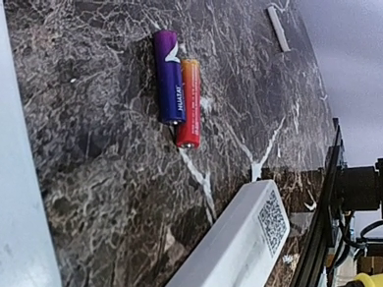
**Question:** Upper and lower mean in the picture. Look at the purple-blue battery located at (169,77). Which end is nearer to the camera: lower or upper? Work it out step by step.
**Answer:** Ends: lower (173,124); upper (164,30)
Axis, upper to lower (right, down, forward): x=0.06, y=0.98, z=-0.21
Result: lower

